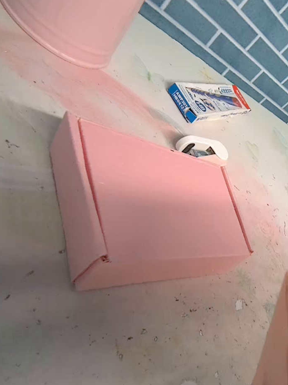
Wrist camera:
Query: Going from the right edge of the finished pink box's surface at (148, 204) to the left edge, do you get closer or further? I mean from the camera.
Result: Closer.
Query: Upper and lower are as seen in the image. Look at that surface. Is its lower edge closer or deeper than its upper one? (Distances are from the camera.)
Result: Closer.
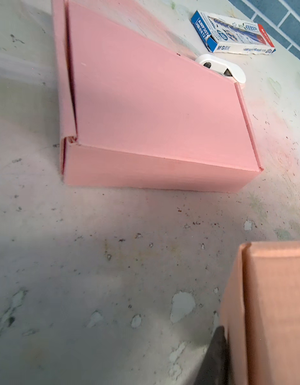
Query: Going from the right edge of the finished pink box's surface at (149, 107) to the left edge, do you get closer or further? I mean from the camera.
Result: Closer.
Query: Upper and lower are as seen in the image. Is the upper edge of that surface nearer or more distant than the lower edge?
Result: More distant.
